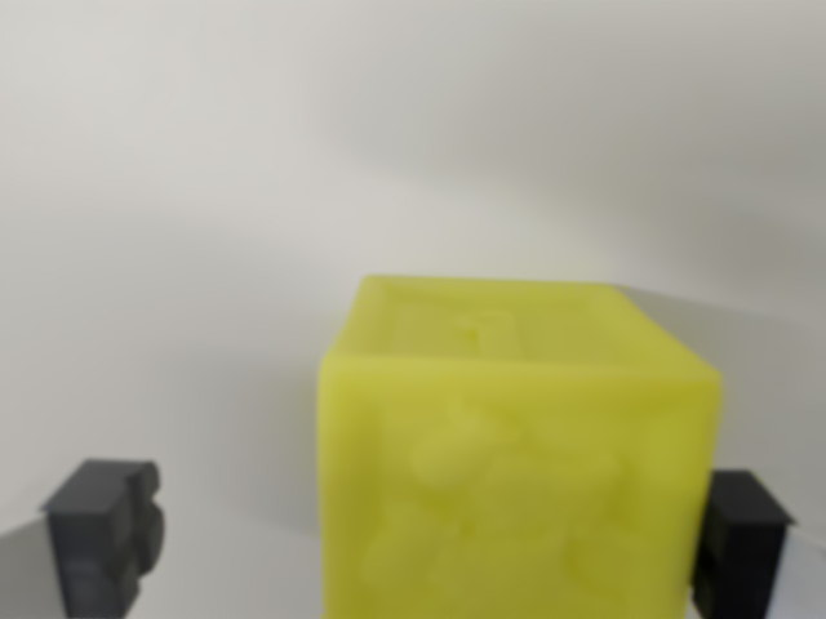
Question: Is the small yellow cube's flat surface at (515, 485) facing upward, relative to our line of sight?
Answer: No

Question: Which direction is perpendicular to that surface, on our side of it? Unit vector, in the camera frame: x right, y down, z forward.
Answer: x=0.01, y=0.27, z=-0.96

